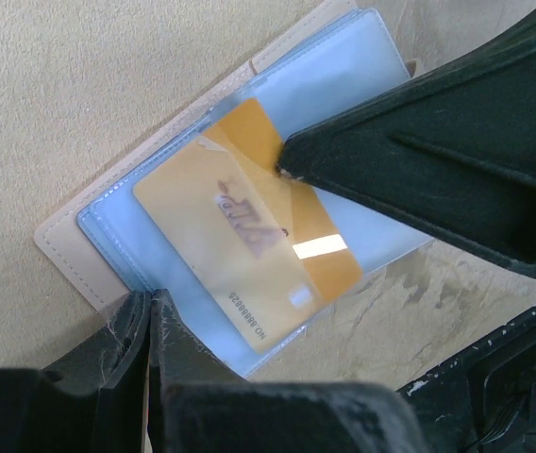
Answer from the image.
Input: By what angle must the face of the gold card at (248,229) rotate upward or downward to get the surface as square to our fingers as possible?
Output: turn it downward by 36°
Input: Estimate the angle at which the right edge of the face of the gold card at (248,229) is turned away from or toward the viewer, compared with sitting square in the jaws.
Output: away from the viewer by 10°
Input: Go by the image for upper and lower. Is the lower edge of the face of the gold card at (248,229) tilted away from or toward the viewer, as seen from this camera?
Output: away from the viewer
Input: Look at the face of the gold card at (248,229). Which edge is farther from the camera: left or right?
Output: the right edge
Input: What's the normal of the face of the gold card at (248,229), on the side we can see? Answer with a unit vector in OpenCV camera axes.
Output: x=0.39, y=0.19, z=-0.90
